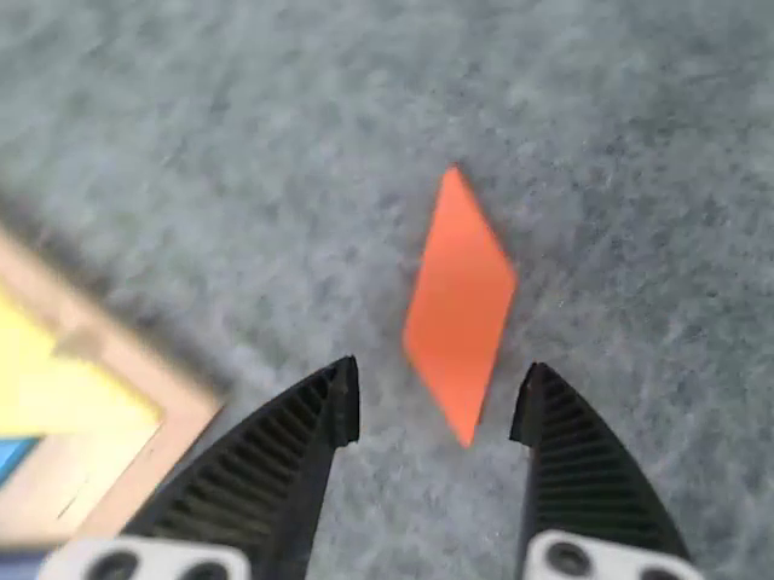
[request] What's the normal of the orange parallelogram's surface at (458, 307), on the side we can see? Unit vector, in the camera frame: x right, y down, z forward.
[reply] [0.04, 0.09, -1.00]
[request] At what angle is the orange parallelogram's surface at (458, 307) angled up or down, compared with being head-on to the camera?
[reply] 7 deg down
